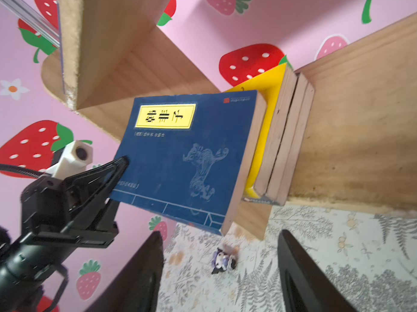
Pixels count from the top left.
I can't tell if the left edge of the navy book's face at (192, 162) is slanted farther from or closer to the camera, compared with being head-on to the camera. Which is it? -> farther from the camera
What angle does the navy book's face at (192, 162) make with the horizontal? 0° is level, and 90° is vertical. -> 25°
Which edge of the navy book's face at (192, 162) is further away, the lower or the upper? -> the upper edge
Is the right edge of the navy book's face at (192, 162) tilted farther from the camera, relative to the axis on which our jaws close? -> no
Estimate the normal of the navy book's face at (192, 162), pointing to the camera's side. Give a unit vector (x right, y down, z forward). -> x=-0.54, y=-0.38, z=-0.75
